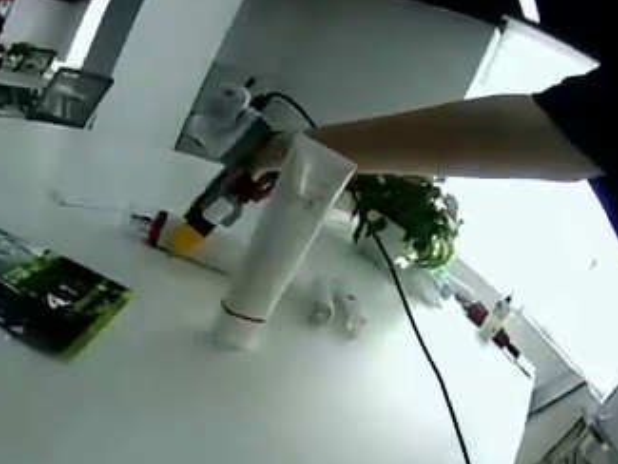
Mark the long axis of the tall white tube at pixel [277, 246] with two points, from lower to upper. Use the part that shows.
[225, 346] and [327, 147]

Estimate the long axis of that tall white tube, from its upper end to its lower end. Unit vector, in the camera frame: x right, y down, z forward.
(-0.47, 0.87, 0.16)

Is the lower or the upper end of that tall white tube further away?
the lower end

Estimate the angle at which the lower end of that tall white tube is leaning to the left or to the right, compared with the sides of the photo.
27° to the left

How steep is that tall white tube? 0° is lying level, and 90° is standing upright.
88°

